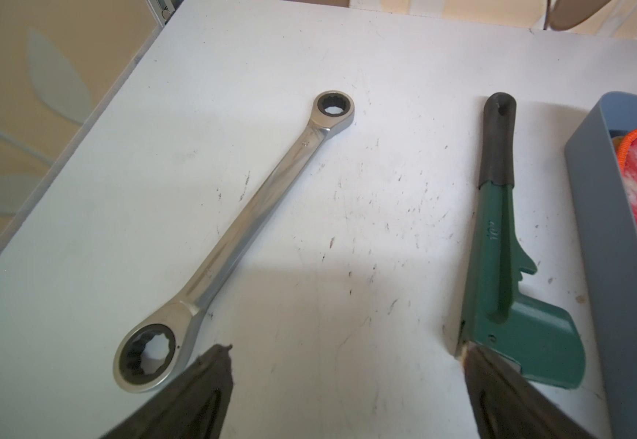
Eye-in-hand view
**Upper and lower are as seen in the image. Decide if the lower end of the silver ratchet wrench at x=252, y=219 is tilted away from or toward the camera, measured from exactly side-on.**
Toward.

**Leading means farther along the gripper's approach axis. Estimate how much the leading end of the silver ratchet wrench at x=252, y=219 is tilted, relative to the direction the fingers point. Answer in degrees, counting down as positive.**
-34

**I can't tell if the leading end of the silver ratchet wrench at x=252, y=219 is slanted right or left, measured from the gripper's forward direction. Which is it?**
Right.

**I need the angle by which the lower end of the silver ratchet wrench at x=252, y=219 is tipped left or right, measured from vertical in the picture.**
36° left.

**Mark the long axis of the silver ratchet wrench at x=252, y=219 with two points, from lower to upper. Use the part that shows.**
x=126, y=391 and x=345, y=91

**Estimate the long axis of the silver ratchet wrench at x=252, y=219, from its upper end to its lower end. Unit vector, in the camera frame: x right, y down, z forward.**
[-0.49, 0.79, -0.38]

